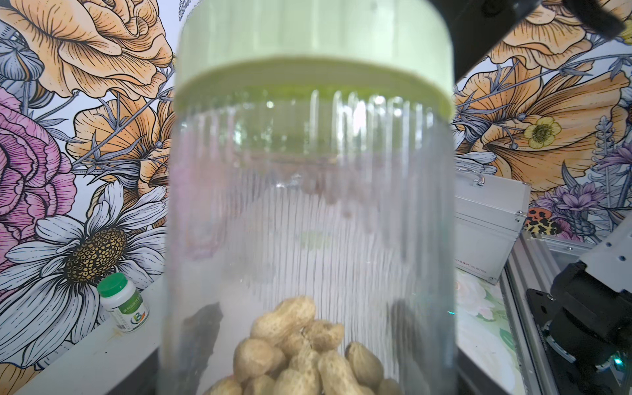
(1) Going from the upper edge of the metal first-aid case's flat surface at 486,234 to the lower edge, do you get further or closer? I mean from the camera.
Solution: Further
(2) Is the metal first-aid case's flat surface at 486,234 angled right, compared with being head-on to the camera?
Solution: Nope
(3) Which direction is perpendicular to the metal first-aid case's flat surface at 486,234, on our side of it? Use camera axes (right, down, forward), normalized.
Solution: [-0.65, 0.40, -0.65]
